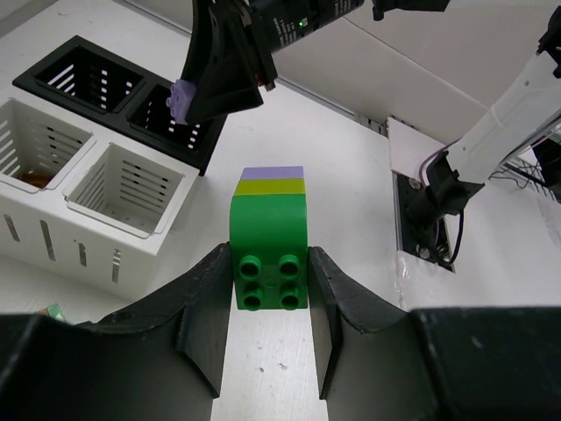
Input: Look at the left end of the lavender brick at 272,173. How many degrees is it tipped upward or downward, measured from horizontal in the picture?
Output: 1 degree down
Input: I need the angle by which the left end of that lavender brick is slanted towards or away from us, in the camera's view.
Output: 2 degrees away
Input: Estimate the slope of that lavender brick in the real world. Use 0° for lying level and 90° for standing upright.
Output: 24 degrees
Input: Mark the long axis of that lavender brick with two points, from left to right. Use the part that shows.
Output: 240,174 and 303,172
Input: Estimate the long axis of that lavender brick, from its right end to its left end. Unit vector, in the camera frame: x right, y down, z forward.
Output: [-1.00, 0.03, 0.00]
